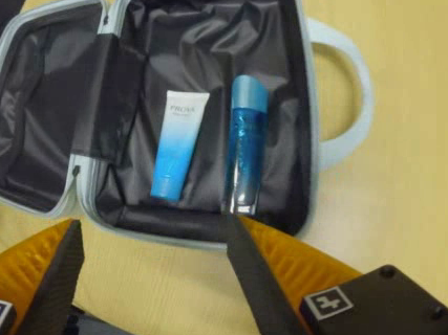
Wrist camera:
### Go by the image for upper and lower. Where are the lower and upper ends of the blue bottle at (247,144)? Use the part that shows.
(240,214) and (251,74)

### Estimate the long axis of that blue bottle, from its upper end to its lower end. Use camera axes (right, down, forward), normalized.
(-0.08, 1.00, 0.01)

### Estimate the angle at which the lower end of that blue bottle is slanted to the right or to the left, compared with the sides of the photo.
5 degrees to the left.

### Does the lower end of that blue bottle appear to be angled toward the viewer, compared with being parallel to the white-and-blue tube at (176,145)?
No.

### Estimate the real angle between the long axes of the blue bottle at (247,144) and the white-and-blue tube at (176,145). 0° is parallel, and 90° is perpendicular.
14 degrees.

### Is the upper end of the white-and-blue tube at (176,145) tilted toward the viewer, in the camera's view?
No.

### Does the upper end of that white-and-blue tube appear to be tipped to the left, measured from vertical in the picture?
No.

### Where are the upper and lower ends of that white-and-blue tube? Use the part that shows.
(189,89) and (162,201)

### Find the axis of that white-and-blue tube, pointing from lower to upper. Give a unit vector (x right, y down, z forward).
(0.15, -0.96, 0.21)

